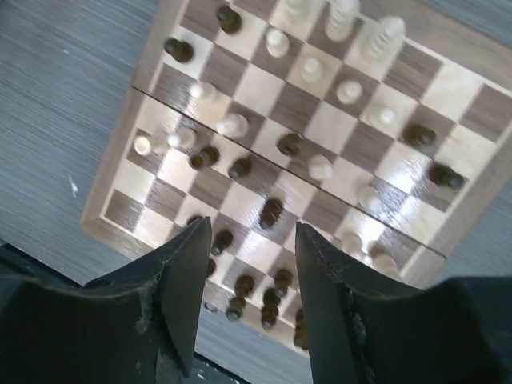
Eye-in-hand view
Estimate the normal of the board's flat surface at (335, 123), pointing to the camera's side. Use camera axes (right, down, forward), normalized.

[-0.16, 0.22, -0.96]

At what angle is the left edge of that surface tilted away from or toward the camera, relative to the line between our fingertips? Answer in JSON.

{"direction": "away", "degrees": 9}

